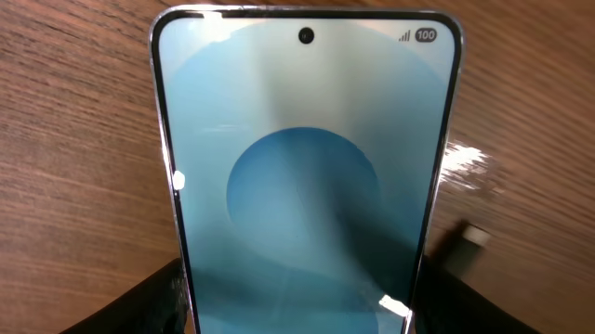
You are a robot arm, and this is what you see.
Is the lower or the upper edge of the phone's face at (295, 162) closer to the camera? Upper.
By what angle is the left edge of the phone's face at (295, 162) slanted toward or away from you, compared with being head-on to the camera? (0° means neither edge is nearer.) 0 deg.
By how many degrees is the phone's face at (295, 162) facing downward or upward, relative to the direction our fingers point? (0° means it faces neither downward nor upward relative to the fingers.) Up by 4 deg.
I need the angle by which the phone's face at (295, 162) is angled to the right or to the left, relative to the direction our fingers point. 0 deg.
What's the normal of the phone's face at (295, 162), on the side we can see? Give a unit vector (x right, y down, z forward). [0.00, 0.37, -0.93]
